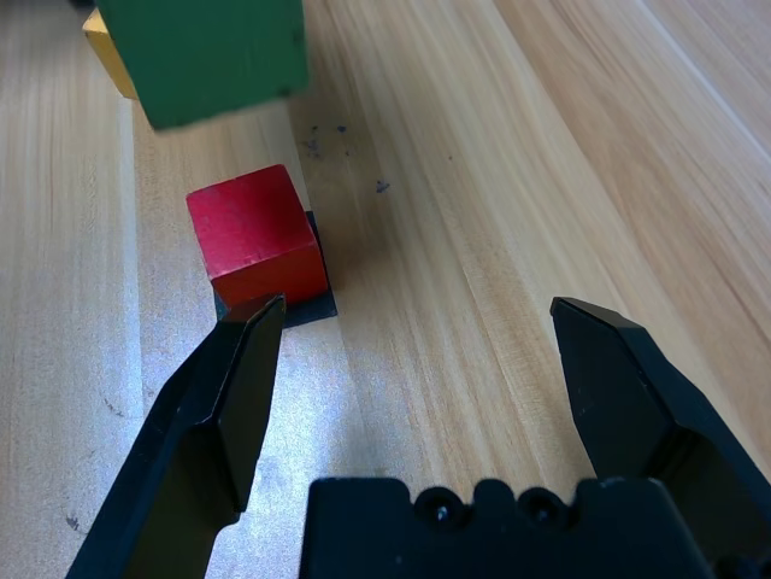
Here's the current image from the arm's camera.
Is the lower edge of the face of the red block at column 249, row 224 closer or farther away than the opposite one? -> Closer.
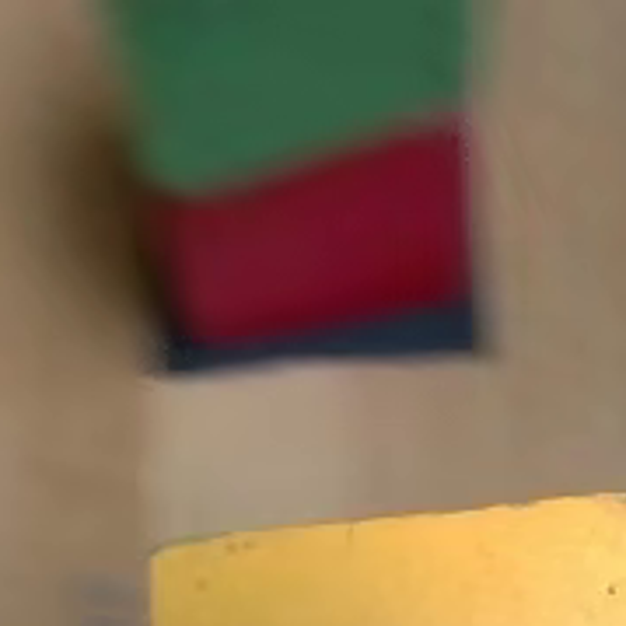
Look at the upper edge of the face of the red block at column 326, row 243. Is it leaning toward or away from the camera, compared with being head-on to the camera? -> Toward the camera.
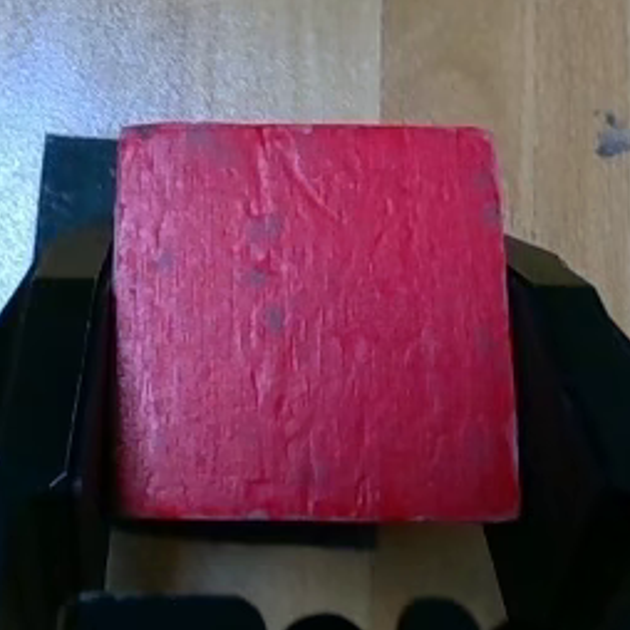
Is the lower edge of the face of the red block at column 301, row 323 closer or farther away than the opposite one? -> Closer.
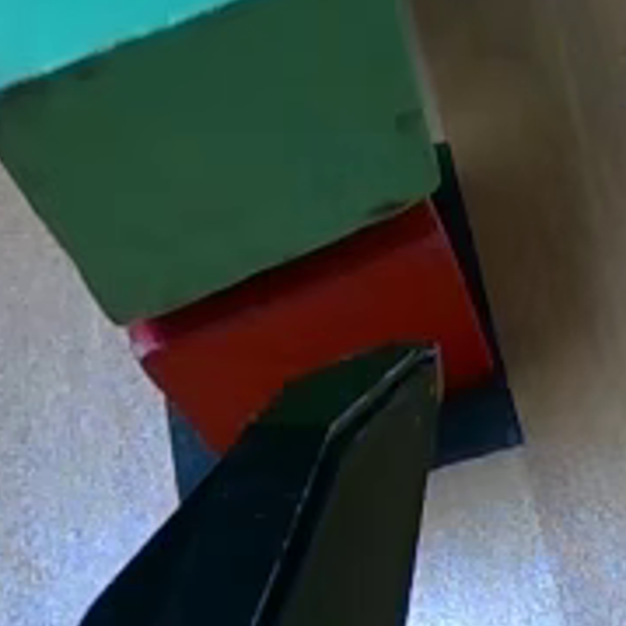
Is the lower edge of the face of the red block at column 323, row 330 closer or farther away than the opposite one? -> Farther away.
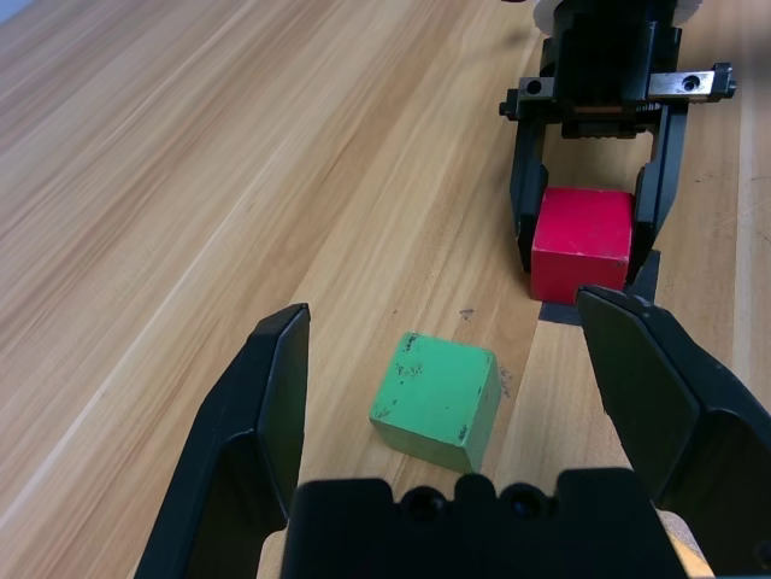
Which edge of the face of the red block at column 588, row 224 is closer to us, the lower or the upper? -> The lower edge.
